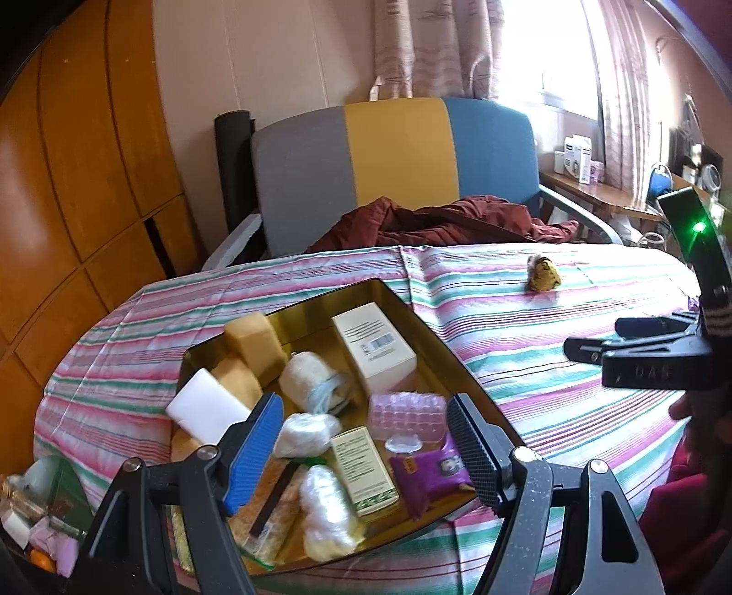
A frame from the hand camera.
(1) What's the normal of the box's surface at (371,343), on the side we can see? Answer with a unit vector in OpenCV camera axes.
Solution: x=-0.18, y=-0.79, z=-0.59
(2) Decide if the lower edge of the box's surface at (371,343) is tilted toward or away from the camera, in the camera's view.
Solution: toward the camera
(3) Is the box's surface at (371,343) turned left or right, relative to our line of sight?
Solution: left
